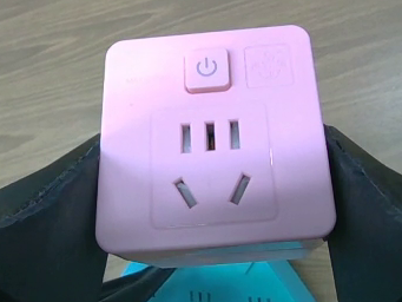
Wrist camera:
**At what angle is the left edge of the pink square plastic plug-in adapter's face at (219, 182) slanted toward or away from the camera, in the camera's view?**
Away by 5°

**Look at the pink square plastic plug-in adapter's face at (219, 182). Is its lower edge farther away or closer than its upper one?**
Closer

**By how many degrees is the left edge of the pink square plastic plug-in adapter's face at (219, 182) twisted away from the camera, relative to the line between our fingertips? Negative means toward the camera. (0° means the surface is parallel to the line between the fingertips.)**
2

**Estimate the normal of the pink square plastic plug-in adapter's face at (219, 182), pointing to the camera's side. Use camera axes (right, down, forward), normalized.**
[-0.12, -0.20, -0.97]

